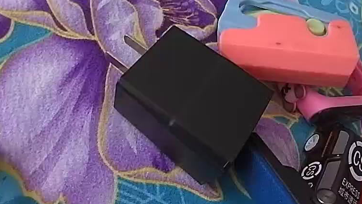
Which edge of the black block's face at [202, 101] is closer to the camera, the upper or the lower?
the lower edge
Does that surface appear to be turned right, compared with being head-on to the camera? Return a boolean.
true
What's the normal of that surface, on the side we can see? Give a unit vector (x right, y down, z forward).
[0.19, -0.40, -0.90]
